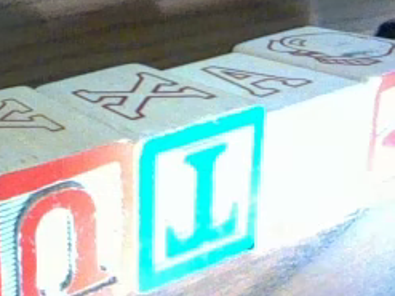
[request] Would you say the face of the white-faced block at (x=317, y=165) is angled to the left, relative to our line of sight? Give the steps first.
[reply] Normal (right, down, forward): x=0.76, y=0.34, z=-0.56
Result: no
